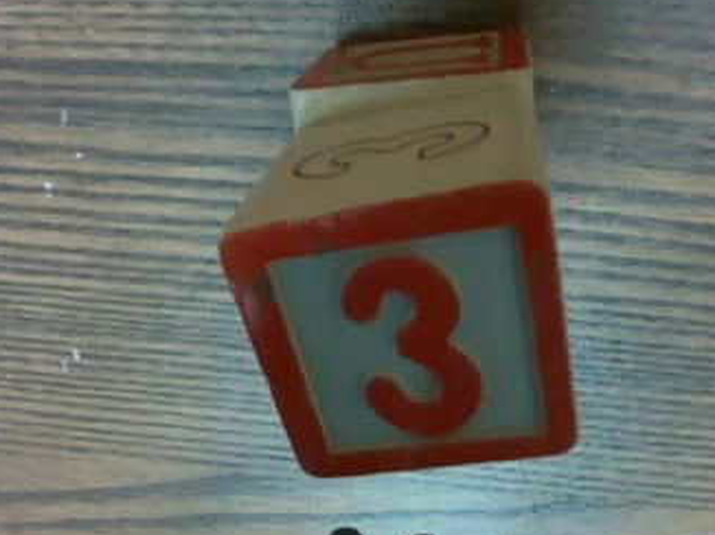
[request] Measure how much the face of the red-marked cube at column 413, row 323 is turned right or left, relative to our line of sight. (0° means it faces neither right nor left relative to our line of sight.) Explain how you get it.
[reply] Normal (right, down, forward): [-0.11, 0.43, -0.90]
Result: Left by 3 degrees
